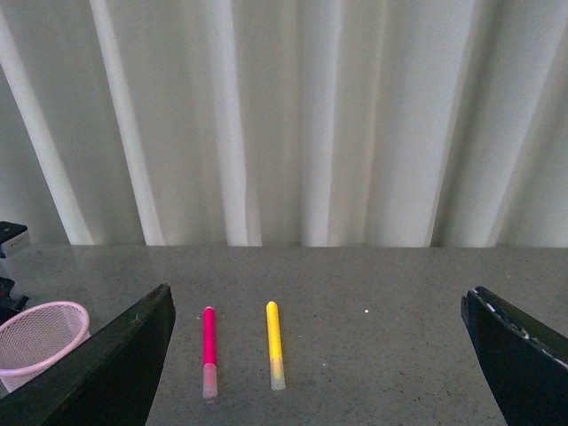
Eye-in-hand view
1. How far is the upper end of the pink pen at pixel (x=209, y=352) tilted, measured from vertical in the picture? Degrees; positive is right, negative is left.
0
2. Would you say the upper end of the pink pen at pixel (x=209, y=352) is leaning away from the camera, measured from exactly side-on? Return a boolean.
True
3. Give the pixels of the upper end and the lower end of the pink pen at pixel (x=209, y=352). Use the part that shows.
(x=209, y=306) and (x=210, y=402)
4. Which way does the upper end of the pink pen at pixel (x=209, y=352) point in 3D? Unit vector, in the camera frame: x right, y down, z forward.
(-0.18, -0.48, 0.86)
